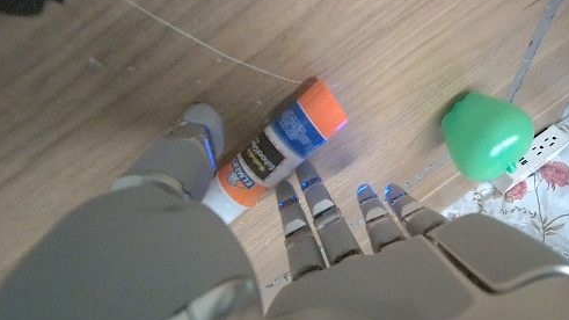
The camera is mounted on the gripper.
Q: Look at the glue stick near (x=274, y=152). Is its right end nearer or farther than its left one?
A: Nearer.
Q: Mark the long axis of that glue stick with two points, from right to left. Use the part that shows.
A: (x=333, y=96) and (x=213, y=212)
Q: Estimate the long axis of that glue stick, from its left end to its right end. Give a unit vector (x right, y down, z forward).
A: (0.73, -0.65, -0.22)
